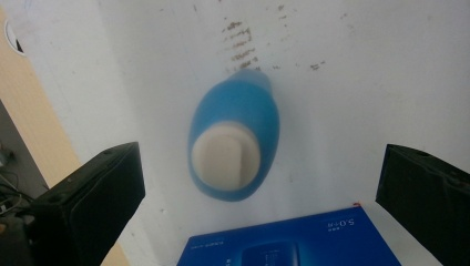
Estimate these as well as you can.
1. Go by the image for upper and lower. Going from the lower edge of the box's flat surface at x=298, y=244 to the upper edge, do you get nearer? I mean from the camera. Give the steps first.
Normal (right, down, forward): (-0.27, -0.94, -0.22)
Result: No.
